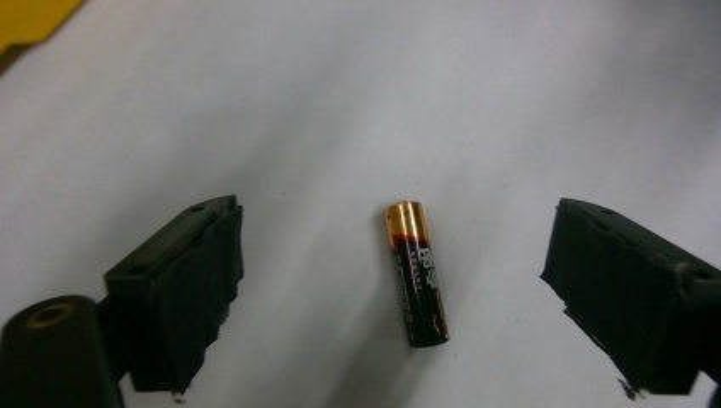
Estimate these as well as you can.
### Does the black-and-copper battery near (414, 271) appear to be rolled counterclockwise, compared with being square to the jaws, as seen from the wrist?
Yes.

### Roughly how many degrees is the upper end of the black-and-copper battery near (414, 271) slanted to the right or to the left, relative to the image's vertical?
Left by 12 deg.

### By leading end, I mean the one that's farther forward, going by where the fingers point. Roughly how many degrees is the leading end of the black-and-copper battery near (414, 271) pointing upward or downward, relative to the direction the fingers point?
Up by 59 deg.

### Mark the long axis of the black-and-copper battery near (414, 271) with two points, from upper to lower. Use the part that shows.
(399, 202) and (430, 346)

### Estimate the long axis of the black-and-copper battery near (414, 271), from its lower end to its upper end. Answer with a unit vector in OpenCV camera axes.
[-0.19, -0.96, 0.21]

